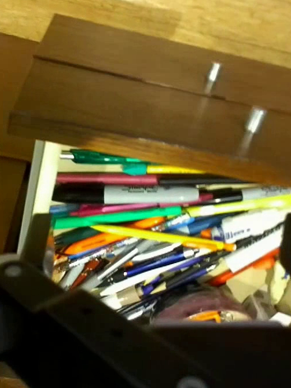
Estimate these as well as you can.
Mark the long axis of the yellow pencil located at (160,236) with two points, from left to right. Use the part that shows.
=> (91,226) and (233,247)
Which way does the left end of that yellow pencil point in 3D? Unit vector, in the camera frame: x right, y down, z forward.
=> (-0.96, -0.15, -0.23)
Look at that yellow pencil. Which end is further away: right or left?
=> Right.
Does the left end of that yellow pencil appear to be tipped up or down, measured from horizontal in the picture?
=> Up.
